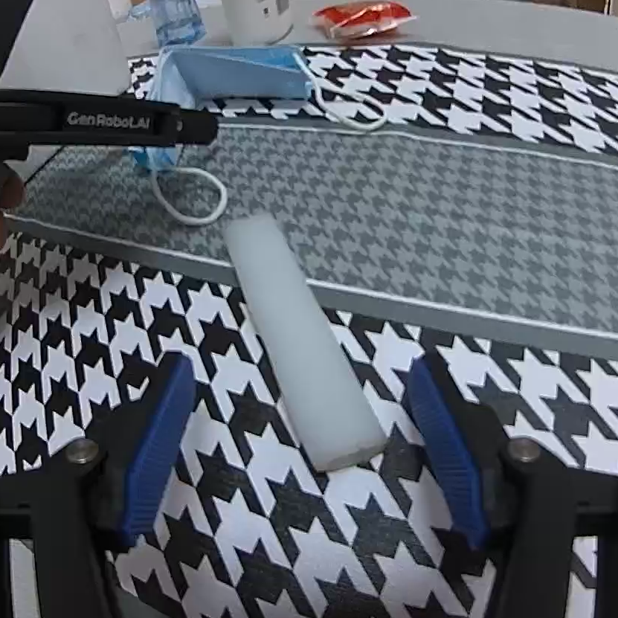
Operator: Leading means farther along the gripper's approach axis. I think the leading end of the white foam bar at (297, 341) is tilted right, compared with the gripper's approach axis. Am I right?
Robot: No.
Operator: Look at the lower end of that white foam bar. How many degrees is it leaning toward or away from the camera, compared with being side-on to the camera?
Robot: 39° toward.
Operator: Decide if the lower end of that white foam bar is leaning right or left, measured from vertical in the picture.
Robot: Right.
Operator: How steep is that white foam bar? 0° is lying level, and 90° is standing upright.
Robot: 1°.
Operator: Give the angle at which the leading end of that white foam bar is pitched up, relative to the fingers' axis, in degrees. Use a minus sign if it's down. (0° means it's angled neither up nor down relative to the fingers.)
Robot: 26
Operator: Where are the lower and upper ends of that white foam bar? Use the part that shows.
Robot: (352, 465) and (245, 216)
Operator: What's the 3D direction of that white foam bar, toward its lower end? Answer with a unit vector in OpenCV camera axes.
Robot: x=0.34, y=0.71, z=-0.62
